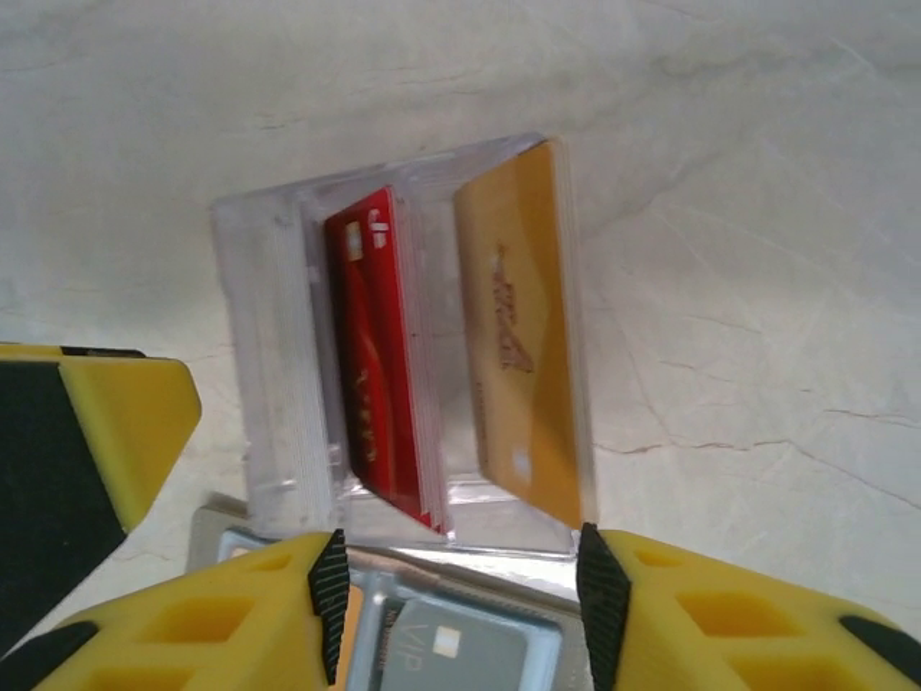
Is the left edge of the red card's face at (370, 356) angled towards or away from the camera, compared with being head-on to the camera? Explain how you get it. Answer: Normal (right, down, forward): x=-0.85, y=0.13, z=-0.50
Result: away
